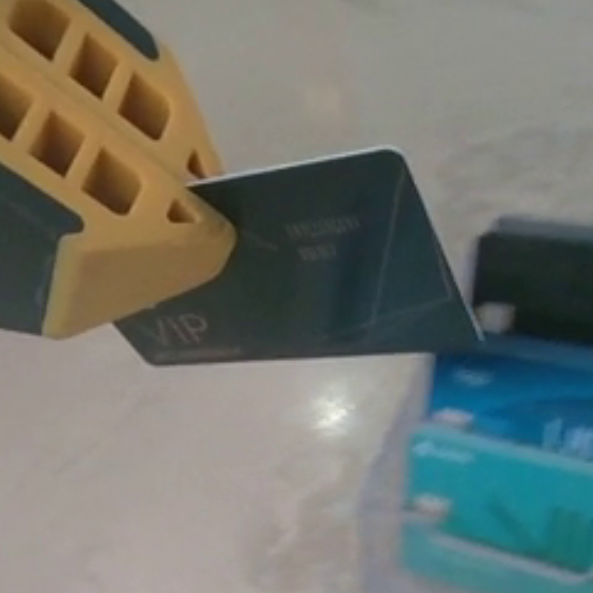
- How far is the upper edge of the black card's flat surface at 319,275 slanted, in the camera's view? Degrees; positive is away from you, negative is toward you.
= -48
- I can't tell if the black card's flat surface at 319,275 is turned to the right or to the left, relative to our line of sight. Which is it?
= to the left
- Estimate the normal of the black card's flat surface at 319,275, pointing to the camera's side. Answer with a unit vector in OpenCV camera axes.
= [-0.23, 0.74, -0.63]
